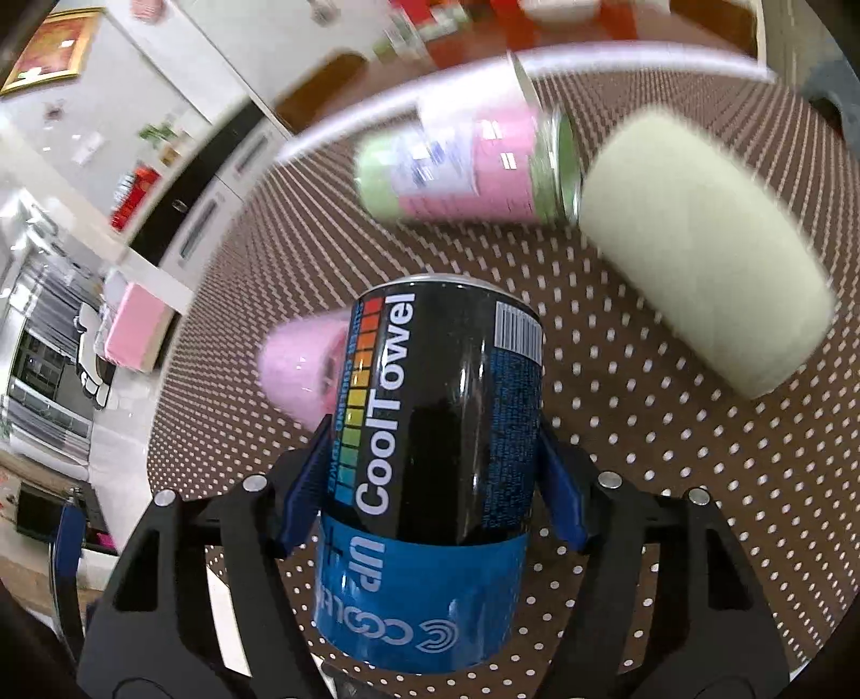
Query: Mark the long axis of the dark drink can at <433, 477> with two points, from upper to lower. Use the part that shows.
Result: <453, 275> and <408, 672>
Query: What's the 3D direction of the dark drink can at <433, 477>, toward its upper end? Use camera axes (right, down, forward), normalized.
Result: x=0.11, y=-0.96, z=0.26
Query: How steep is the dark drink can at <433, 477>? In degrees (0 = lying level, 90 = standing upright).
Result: 7 degrees
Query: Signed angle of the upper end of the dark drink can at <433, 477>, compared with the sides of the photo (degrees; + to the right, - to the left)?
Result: 6
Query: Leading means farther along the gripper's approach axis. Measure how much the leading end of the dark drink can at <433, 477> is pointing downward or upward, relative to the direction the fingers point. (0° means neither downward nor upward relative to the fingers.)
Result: 57 degrees upward
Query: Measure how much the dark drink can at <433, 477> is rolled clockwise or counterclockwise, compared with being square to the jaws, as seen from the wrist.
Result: 7 degrees clockwise
